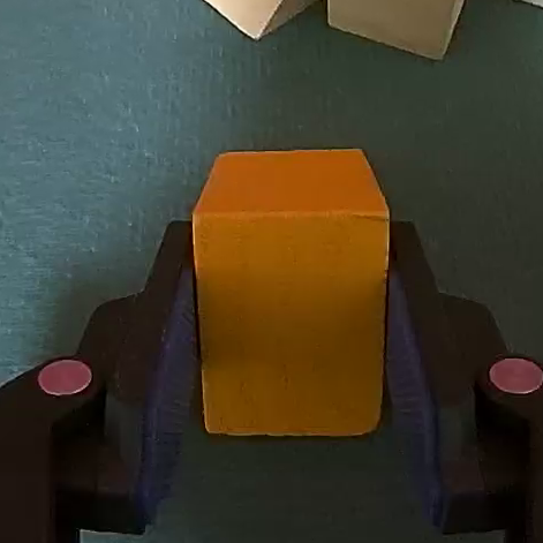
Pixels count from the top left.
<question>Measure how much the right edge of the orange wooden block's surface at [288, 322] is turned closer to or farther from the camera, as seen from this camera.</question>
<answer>closer by 5°</answer>
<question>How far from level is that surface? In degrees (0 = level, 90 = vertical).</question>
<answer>46°</answer>
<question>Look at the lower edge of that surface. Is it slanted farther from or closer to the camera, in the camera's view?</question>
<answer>farther</answer>
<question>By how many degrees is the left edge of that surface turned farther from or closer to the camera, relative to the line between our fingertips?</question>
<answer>farther by 5°</answer>
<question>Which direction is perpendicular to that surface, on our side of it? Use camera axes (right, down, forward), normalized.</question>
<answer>(-0.11, 0.37, -0.92)</answer>
